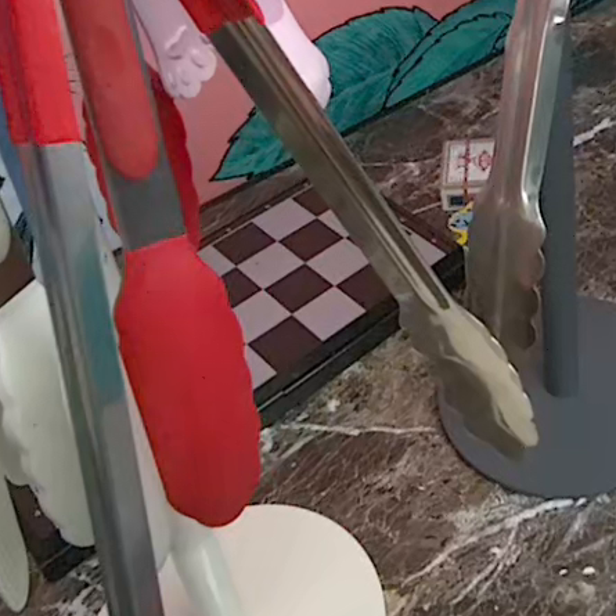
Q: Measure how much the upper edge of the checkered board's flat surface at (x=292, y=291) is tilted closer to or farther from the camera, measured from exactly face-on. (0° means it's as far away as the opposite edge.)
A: Farther by 50°.
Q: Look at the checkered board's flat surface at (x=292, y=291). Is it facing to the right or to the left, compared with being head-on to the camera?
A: Left.
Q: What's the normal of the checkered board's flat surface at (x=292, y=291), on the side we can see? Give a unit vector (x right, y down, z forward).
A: (-0.19, -0.74, -0.64)
